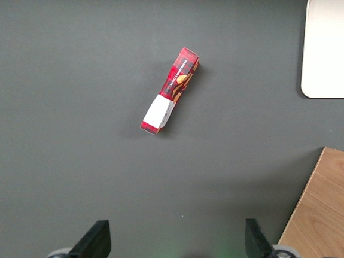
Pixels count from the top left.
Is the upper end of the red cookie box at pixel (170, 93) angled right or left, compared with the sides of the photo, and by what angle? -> Right by 29°
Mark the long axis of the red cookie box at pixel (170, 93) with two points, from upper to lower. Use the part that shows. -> (193, 52) and (148, 132)
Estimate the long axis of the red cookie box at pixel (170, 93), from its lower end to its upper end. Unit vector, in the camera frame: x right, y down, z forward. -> [0.49, -0.85, -0.18]
